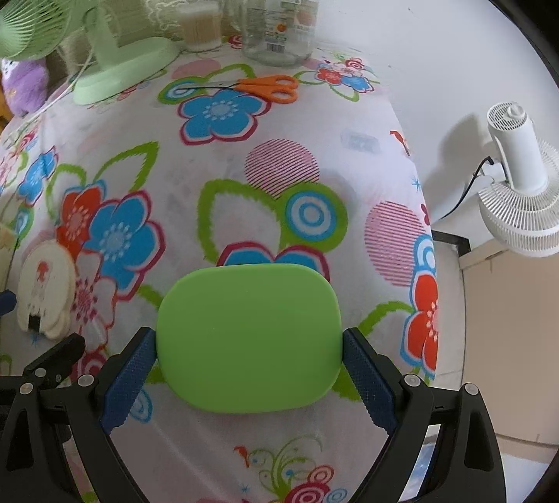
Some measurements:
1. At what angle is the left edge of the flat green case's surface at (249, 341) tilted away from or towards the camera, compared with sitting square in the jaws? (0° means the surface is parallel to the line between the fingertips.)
Away by 1°.
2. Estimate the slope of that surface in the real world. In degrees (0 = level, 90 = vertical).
3°.
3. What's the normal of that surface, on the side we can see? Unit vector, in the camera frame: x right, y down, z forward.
[0.11, -0.28, -0.95]
